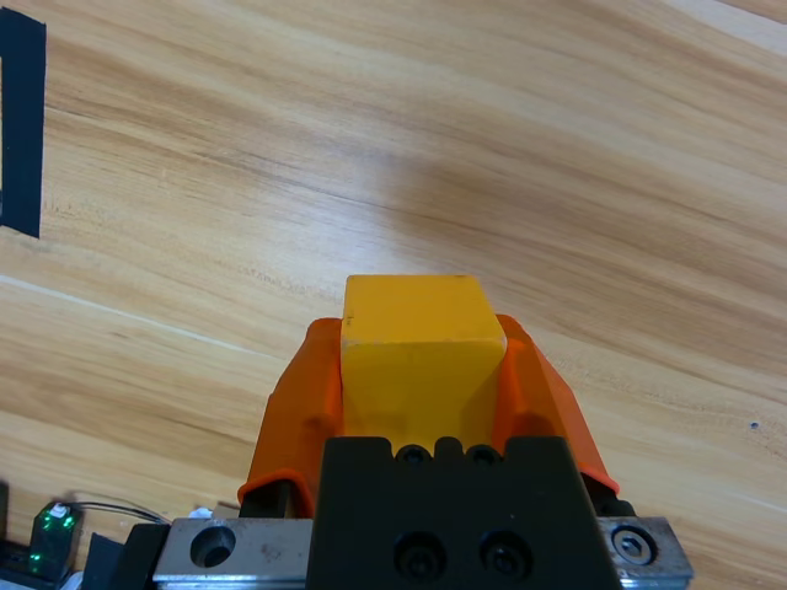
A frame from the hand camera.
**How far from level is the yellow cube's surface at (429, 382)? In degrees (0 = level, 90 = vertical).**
8 degrees

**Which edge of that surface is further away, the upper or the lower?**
lower

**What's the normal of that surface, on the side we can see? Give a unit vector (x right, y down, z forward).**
(0.04, 0.43, -0.90)

